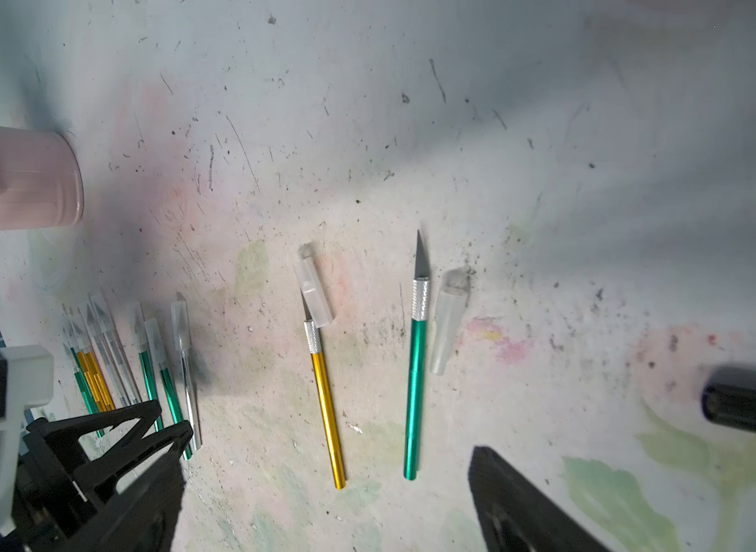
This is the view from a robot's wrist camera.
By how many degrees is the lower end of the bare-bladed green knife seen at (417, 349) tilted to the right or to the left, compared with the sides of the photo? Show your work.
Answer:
Ends: lower (410, 480); upper (424, 232)
Result: 3° left
